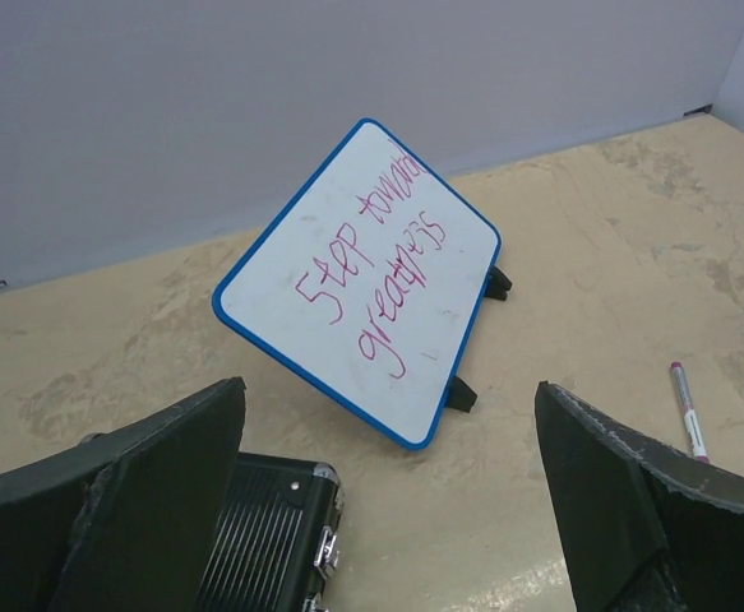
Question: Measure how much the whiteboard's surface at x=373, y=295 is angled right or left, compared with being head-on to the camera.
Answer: 34° right.

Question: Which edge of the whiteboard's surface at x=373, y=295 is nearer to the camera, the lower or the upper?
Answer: The lower edge.

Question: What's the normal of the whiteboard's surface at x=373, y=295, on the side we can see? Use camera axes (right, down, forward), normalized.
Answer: [0.51, -0.39, -0.77]

